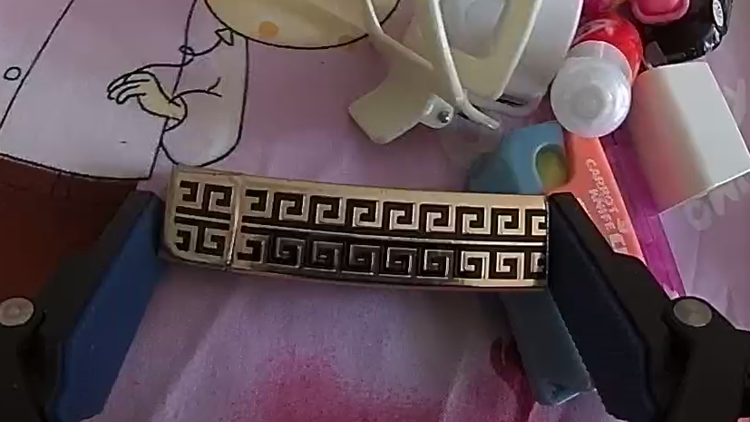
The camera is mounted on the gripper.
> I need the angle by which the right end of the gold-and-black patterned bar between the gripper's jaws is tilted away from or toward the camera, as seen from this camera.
toward by 1°
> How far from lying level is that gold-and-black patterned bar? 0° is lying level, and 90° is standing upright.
17°
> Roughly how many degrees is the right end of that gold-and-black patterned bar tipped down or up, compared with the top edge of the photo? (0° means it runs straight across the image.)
down by 5°
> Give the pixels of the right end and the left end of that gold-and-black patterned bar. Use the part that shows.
column 549, row 245 and column 162, row 210
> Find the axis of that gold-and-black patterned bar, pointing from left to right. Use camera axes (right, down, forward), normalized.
[1.00, 0.09, 0.01]
